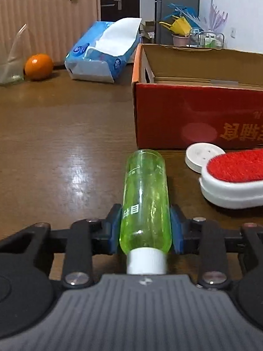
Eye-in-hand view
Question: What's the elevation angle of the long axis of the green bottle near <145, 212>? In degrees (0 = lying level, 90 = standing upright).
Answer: 0°.

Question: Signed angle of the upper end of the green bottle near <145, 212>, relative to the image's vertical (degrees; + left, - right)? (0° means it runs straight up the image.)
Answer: 0

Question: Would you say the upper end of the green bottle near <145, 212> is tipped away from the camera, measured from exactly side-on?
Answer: Yes.

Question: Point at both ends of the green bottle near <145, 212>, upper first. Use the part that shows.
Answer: <145, 149> and <146, 274>

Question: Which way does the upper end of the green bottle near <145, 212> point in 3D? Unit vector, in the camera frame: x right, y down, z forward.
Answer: [0.04, -0.66, 0.75]

